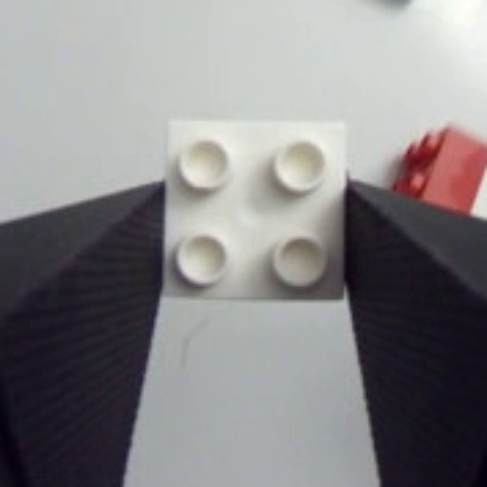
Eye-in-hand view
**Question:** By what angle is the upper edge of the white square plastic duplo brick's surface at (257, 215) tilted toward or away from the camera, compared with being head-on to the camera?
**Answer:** 6° toward.

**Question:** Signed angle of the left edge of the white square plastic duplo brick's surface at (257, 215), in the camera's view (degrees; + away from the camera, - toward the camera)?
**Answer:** 0

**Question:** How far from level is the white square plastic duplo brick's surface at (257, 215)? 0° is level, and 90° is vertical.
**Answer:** 13°.

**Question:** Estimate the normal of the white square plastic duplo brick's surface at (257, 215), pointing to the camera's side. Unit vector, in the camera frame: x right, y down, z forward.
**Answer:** x=-0.03, y=0.14, z=-0.99

